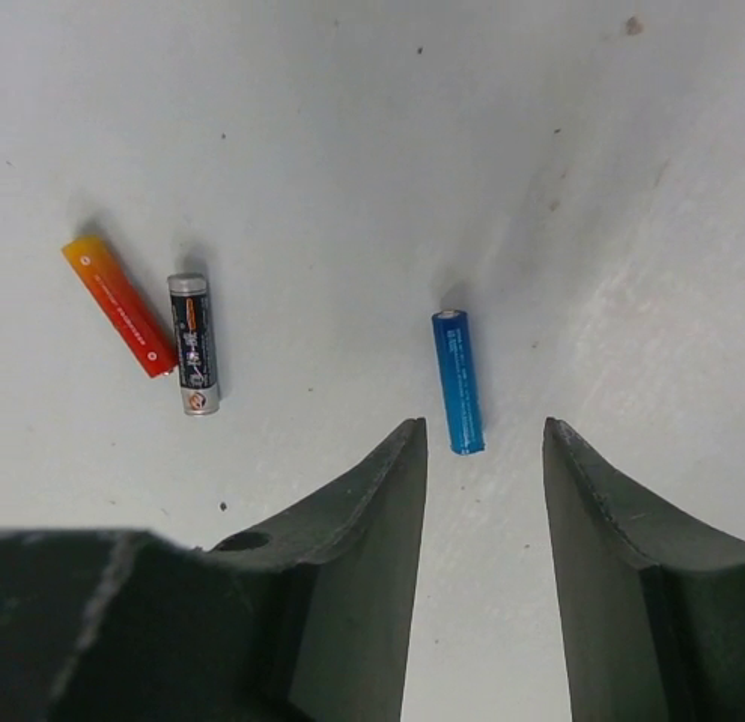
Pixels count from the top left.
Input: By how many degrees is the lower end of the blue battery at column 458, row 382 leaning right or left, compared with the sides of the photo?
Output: 8 deg right
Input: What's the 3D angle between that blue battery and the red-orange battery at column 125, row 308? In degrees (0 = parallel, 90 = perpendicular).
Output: 20 deg
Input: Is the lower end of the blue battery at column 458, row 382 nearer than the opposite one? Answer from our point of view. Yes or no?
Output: No
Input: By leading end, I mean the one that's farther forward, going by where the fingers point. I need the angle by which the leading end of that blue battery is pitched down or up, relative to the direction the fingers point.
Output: 59 deg up
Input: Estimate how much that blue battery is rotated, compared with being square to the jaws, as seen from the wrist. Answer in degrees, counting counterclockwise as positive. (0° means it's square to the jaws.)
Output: 7
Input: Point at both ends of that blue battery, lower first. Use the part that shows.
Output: column 469, row 454 and column 447, row 310
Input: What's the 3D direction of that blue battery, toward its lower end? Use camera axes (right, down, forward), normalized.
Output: x=0.18, y=0.93, z=0.31
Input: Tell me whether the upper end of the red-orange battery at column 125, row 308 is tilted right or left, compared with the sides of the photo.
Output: Left
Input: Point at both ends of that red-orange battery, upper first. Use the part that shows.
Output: column 76, row 240 and column 170, row 371
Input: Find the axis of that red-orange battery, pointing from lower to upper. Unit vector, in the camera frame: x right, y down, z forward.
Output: x=-0.50, y=-0.84, z=-0.20
